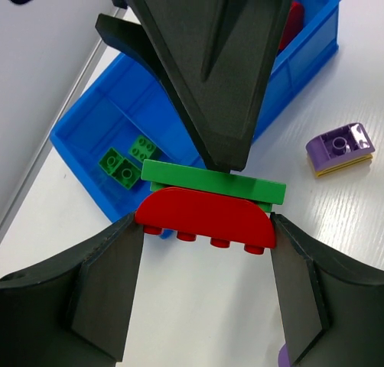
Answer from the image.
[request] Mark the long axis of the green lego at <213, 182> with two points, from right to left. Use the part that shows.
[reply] <284, 195> and <142, 169>
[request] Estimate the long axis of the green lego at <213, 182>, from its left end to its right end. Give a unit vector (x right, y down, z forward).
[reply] x=0.98, y=0.18, z=-0.13
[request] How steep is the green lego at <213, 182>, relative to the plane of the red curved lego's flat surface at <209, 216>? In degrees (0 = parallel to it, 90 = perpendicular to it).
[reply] 0 degrees.
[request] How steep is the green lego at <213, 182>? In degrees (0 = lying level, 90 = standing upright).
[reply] 20 degrees.
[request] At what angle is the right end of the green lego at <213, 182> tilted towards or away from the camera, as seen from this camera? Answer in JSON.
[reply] {"direction": "towards", "degrees": 4}
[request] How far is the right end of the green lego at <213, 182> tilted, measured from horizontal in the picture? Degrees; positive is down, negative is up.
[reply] 10
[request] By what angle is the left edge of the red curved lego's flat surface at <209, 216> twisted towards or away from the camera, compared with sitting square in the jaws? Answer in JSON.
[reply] {"direction": "away", "degrees": 3}
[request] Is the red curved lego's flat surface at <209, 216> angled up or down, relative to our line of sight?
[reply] Down.
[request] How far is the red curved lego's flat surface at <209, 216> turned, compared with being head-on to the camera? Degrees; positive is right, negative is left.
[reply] -5
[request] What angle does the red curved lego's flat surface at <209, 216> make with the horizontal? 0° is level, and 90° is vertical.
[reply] 30 degrees.
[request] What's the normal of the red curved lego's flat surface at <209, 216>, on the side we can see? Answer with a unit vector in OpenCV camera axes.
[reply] x=-0.14, y=0.12, z=-0.98
